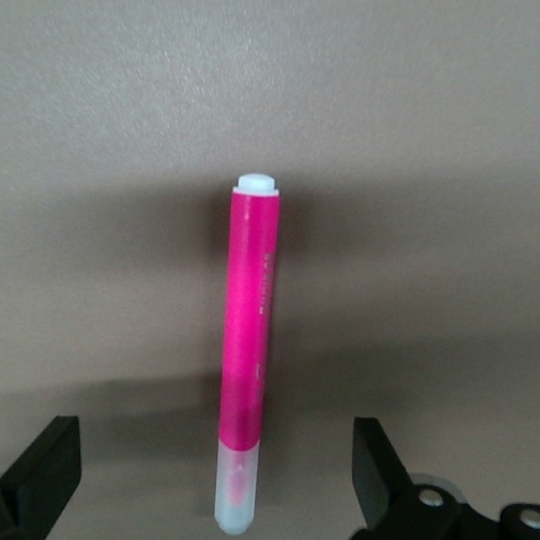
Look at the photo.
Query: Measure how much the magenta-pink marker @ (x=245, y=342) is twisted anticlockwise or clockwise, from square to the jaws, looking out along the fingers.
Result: 5 degrees clockwise.
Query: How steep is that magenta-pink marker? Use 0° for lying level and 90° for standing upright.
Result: 2 degrees.
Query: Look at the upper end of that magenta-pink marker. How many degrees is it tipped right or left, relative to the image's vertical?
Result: 4 degrees right.
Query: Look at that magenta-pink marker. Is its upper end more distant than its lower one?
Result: No.
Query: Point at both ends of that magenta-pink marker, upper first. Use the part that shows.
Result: (x=256, y=174) and (x=233, y=533)
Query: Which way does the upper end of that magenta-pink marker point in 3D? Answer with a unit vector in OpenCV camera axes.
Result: x=0.07, y=-0.96, z=-0.29
